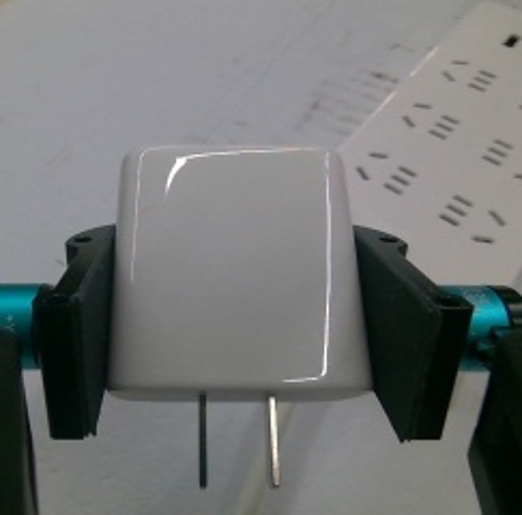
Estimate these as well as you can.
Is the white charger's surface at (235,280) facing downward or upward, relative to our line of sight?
Upward.

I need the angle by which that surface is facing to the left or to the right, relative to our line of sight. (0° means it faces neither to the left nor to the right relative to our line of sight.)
0 deg.

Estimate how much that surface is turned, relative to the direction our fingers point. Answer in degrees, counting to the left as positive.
6

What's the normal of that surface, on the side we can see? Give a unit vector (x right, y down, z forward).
x=0.05, y=-0.25, z=-0.97

